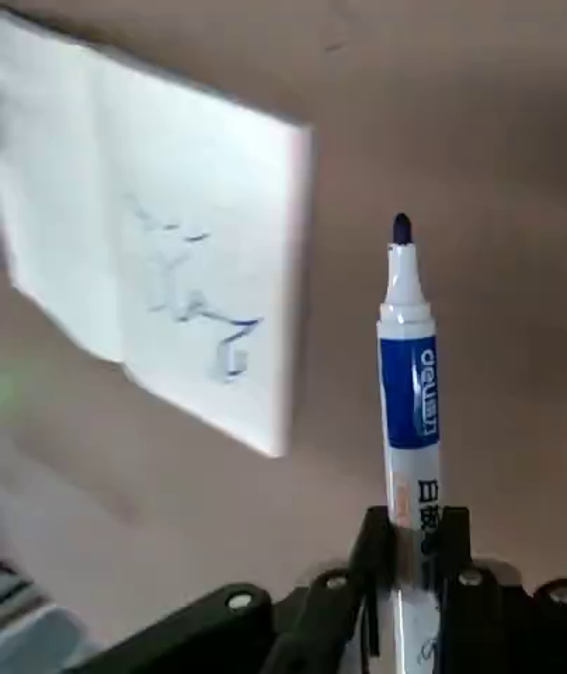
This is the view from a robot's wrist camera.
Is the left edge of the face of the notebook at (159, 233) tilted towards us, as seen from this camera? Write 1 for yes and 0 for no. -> 0
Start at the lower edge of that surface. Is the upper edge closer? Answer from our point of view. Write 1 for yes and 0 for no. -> 1
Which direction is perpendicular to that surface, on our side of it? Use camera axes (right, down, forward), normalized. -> [-0.67, 0.37, -0.64]
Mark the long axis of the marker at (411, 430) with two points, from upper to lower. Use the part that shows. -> (402, 214) and (421, 673)
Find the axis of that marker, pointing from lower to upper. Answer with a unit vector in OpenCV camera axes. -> [-0.08, -0.98, -0.16]
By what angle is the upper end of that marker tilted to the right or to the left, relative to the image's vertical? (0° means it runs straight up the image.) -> 2° left
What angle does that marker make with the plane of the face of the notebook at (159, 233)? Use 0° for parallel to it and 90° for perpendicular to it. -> 12°
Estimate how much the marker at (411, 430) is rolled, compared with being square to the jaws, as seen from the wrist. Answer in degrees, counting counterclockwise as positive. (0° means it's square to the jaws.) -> 1
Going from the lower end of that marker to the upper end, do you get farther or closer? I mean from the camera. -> closer
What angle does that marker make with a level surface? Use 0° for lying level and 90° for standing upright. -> 12°
